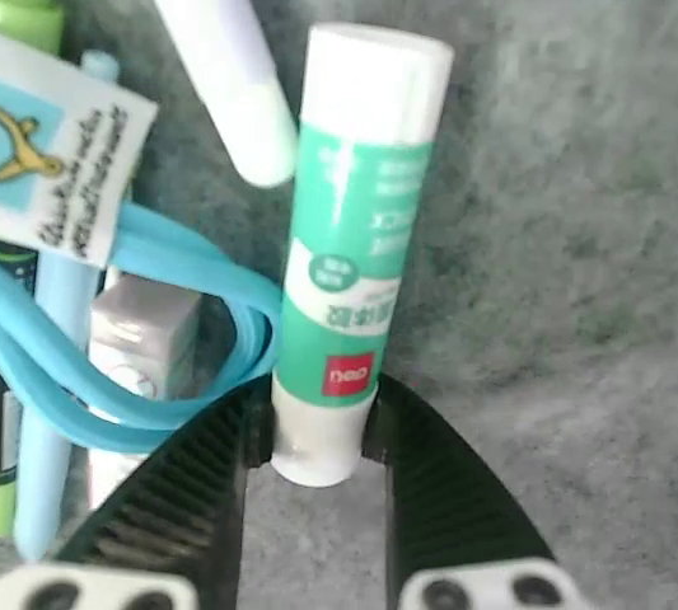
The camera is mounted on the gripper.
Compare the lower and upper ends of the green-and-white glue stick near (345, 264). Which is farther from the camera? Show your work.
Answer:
Ends: lower (308, 486); upper (383, 28)
Axis, upper to lower (right, down, forward): (-0.14, 0.83, 0.54)
Result: Lower
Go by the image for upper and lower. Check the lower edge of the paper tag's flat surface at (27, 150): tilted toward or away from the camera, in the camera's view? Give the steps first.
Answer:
Normal (right, down, forward): (0.47, -0.11, -0.88)
Result: Toward
